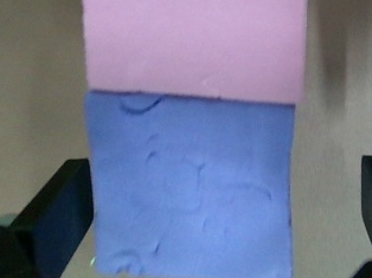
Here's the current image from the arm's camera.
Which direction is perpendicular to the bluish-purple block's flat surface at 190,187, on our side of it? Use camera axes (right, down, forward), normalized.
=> [-0.19, 0.44, -0.88]
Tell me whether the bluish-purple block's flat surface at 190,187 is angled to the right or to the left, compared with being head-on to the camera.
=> To the left
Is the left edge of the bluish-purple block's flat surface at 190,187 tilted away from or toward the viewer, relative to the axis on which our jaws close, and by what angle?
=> 4 degrees away from the viewer
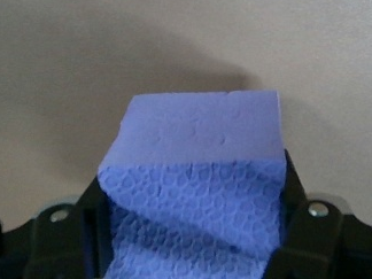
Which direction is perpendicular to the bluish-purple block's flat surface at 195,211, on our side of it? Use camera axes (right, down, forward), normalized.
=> [-0.10, 0.33, -0.94]
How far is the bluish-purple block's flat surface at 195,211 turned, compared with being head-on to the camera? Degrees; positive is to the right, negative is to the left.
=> -5
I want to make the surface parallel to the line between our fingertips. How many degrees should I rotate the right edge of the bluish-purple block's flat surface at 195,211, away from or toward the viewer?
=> Turn it 1 degree away from the viewer
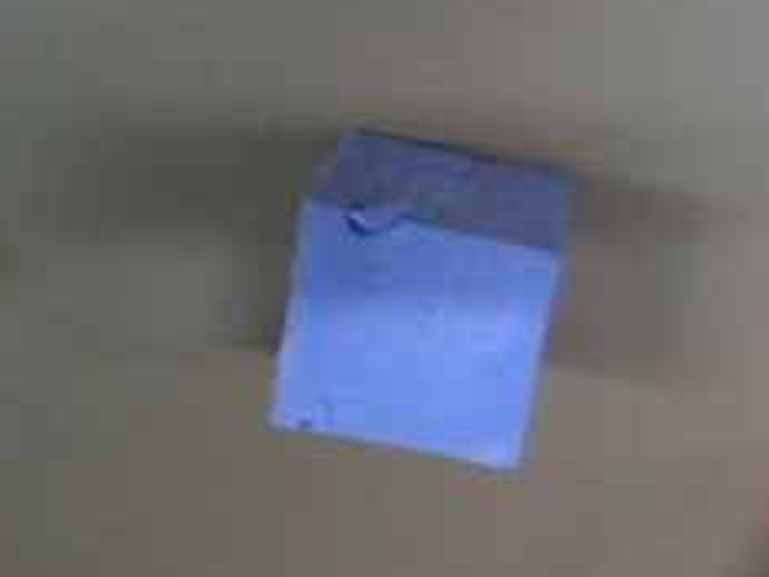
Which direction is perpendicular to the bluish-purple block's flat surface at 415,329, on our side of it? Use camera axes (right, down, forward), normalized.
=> [-0.18, 0.38, -0.91]
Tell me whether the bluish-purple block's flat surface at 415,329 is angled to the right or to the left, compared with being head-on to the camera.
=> To the left
